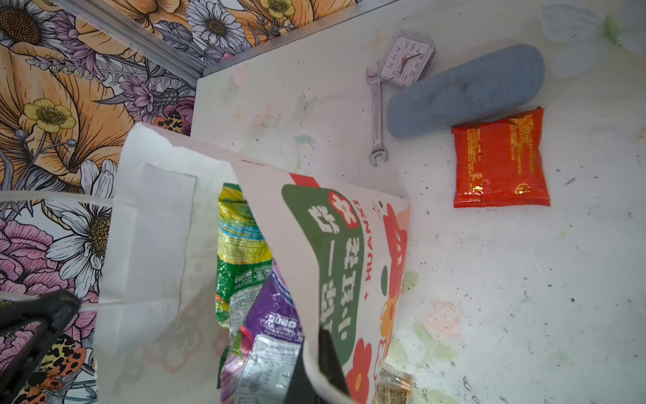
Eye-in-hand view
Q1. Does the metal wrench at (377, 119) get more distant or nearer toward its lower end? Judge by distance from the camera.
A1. Nearer.

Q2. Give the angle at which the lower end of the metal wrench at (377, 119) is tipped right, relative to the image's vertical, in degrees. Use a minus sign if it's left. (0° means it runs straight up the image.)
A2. 2

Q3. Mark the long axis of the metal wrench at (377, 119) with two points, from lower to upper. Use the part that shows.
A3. (378, 165) and (375, 67)

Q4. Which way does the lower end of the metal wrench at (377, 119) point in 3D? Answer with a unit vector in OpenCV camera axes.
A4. x=0.01, y=0.98, z=-0.18

